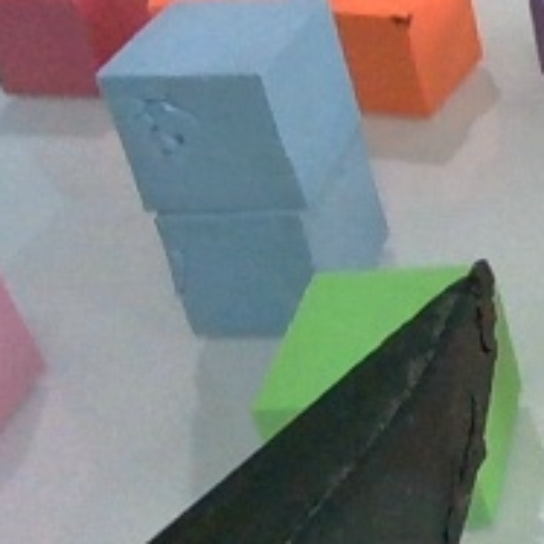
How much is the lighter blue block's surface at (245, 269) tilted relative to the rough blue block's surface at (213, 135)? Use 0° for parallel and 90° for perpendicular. 3 degrees
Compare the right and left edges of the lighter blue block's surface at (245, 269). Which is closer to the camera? the right edge
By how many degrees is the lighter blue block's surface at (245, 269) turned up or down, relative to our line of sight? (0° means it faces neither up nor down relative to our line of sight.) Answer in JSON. {"direction": "down", "degrees": 45}
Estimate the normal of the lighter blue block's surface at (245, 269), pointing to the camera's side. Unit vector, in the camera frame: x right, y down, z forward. [-0.34, 0.66, -0.67]
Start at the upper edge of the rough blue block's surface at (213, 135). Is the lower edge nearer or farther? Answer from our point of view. farther
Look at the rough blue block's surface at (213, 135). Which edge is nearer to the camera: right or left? the right edge
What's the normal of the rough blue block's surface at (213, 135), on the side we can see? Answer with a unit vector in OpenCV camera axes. [-0.31, 0.68, -0.66]
